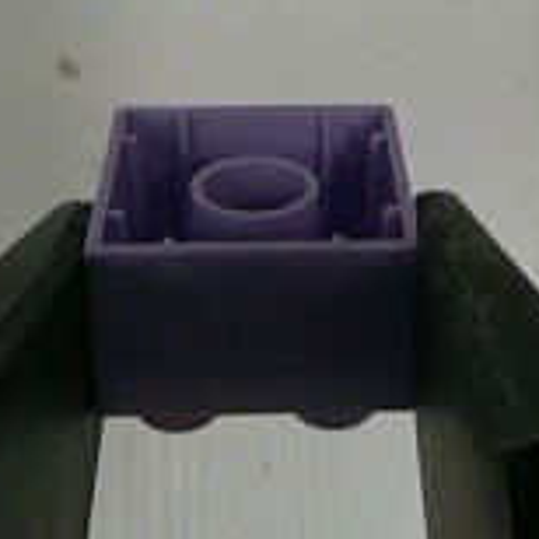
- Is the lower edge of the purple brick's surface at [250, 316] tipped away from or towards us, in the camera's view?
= away
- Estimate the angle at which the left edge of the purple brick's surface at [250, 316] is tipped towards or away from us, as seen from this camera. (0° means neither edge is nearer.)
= 0°
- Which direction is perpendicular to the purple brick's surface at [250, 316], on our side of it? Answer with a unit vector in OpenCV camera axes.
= (0.01, 0.51, -0.86)
